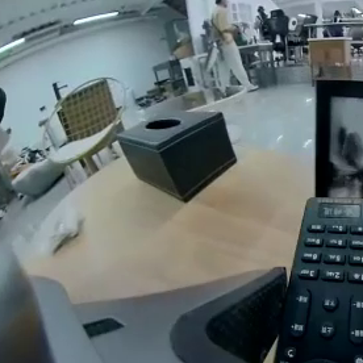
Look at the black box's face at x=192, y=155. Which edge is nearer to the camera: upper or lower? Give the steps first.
Normal (right, down, forward): (0.50, 0.25, -0.83)
Result: the upper edge
